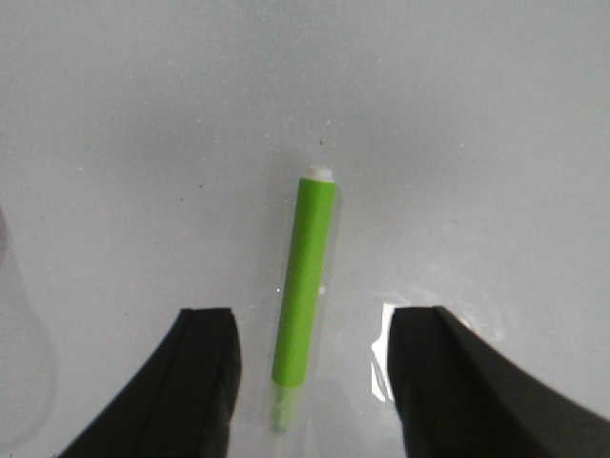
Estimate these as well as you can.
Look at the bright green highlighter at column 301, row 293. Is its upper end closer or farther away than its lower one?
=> Closer.
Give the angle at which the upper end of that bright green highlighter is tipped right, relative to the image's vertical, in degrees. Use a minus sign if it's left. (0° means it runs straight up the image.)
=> 9
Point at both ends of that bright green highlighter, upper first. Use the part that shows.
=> column 321, row 168 and column 280, row 432
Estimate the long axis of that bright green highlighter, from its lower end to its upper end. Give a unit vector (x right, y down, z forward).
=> x=0.15, y=-0.97, z=-0.18
